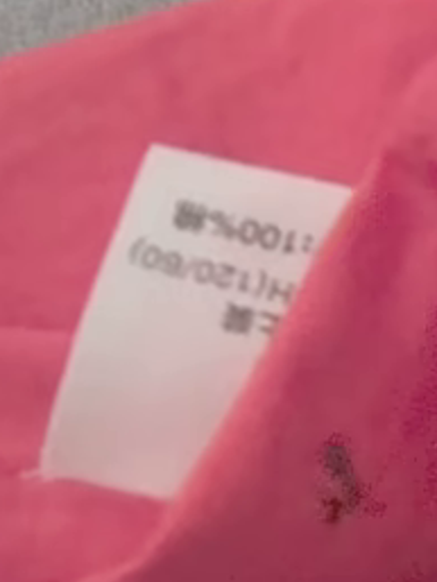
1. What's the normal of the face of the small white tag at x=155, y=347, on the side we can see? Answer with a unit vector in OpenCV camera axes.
(-0.44, -0.23, -0.87)
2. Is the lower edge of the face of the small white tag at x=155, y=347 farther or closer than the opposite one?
closer
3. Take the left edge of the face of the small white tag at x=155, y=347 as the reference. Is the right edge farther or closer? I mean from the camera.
closer
